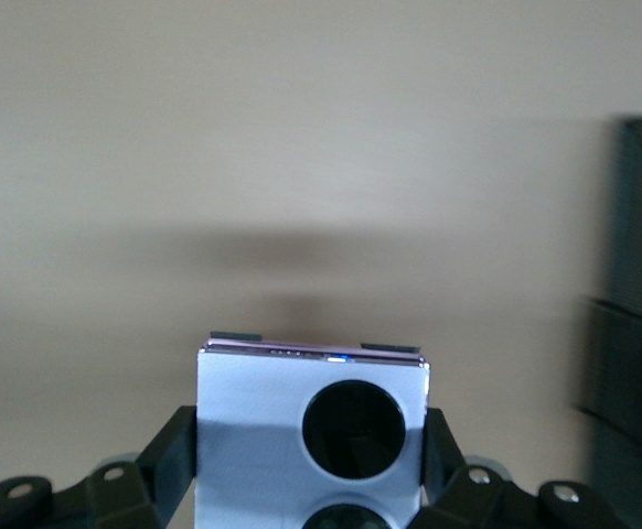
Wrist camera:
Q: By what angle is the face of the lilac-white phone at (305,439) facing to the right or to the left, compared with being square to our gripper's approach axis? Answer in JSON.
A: {"direction": "left", "degrees": 4}
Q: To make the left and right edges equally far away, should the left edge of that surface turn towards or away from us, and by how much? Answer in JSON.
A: {"turn": "towards", "degrees": 8}
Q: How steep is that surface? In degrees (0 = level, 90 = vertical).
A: 6 deg
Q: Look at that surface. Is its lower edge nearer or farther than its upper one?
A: farther
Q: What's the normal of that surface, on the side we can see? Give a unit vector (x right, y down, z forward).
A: [-0.10, 0.07, -0.99]
